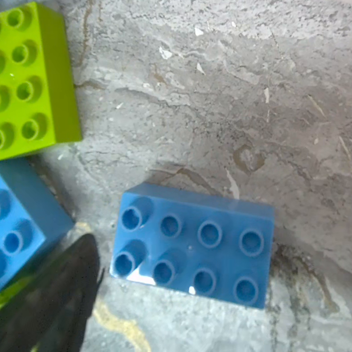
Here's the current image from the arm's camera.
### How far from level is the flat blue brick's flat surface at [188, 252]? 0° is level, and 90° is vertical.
1 degree

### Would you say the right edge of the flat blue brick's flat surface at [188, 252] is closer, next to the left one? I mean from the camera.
Yes

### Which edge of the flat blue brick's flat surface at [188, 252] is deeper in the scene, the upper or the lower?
The lower edge

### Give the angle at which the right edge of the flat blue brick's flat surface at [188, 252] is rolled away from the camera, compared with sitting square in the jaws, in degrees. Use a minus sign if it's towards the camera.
-8

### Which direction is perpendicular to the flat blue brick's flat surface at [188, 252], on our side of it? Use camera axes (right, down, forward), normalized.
x=-0.34, y=0.15, z=-0.93

